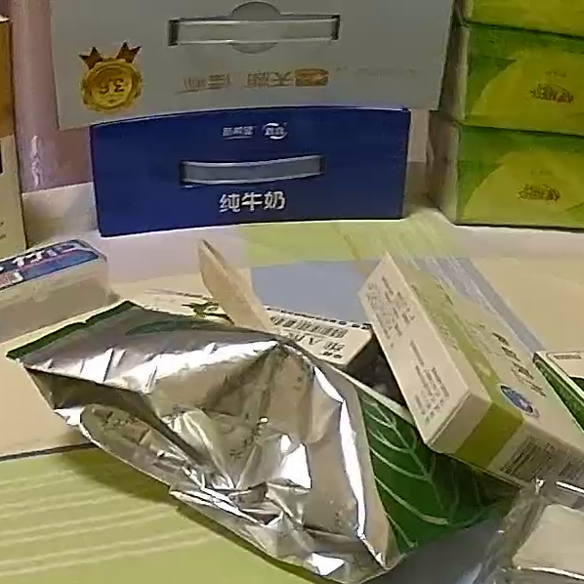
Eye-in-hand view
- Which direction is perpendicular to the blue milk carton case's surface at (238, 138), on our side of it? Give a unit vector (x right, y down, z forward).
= x=0.12, y=0.36, z=-0.93
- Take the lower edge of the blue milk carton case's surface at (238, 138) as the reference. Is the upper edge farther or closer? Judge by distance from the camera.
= closer
